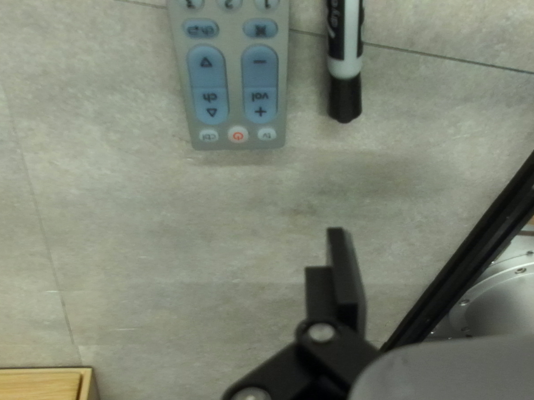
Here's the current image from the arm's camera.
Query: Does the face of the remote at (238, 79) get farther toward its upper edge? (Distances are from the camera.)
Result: Nope
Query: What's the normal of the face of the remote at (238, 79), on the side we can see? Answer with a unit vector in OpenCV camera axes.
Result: (0.04, 0.76, -0.65)
